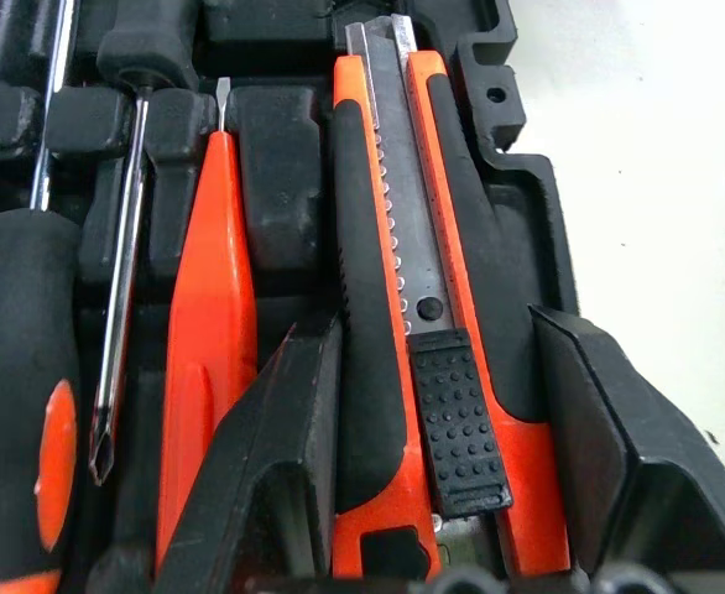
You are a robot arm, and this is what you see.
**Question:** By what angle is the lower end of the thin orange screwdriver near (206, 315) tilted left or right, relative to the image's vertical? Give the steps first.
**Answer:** Ends: lower (176, 566); upper (236, 80)
Result: 7 degrees left

